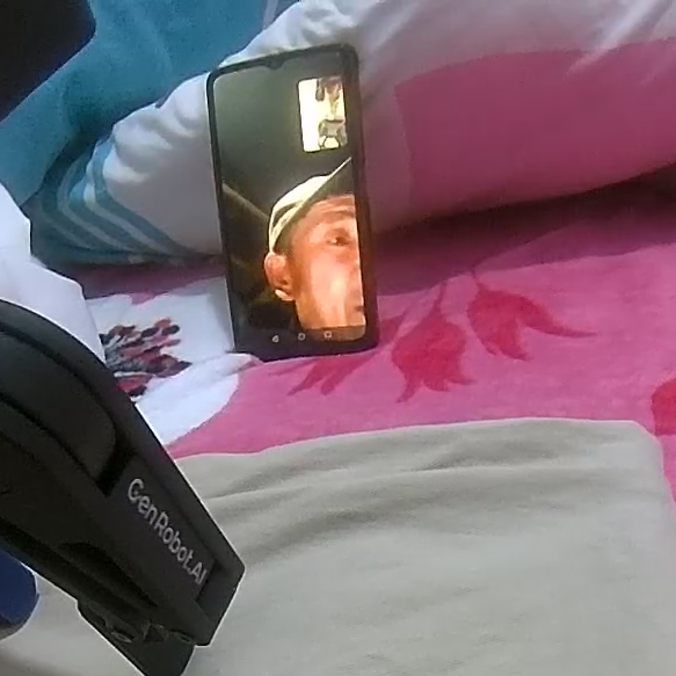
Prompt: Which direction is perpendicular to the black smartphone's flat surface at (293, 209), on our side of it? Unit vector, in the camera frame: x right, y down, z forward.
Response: (-0.32, 0.13, -0.94)

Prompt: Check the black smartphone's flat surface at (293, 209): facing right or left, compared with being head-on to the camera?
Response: Left

